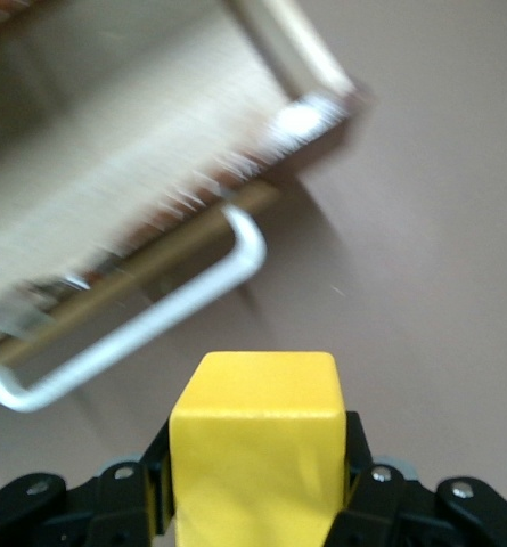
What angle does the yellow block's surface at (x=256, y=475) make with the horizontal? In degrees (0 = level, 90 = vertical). 11 degrees
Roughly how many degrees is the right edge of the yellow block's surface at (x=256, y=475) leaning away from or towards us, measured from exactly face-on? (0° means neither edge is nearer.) towards us by 5 degrees
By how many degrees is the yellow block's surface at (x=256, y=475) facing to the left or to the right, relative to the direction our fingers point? 0 degrees
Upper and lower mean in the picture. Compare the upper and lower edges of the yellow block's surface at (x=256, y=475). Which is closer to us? the upper edge
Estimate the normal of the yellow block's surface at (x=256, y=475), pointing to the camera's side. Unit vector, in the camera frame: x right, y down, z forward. [-0.09, 0.09, -0.99]
